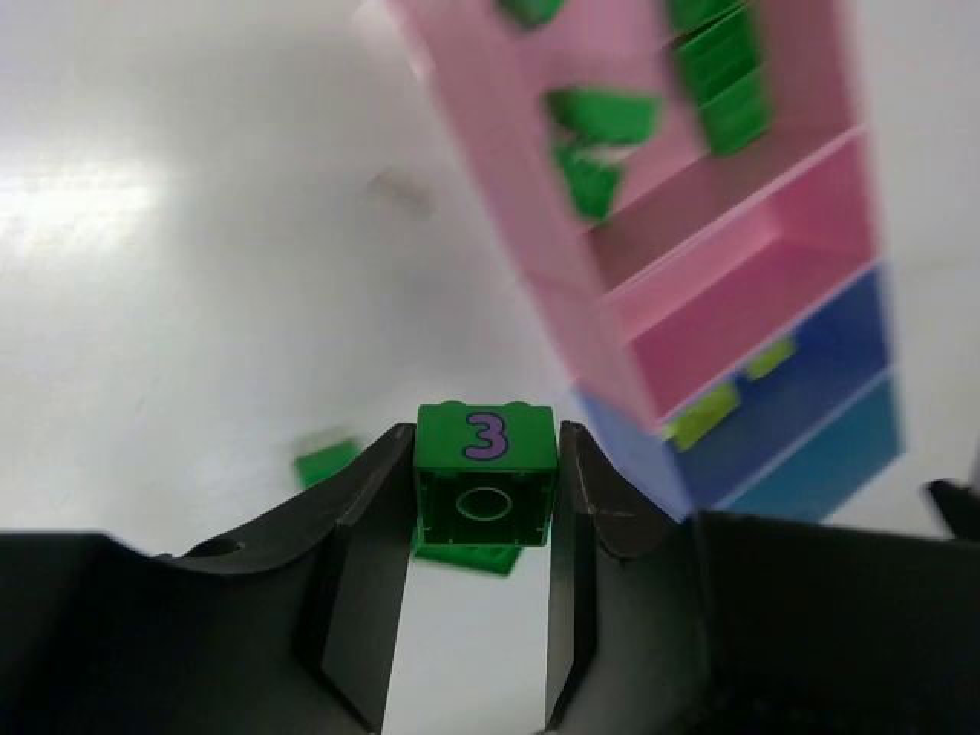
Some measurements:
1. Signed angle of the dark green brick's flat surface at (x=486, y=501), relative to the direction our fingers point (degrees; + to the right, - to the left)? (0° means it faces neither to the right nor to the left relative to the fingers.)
2
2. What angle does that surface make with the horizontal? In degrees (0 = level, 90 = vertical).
28 degrees
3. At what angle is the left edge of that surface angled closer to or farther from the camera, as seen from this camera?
Closer by 2 degrees
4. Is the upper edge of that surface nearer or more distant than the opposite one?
Nearer
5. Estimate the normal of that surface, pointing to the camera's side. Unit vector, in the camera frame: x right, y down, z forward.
(0.03, 0.60, -0.80)
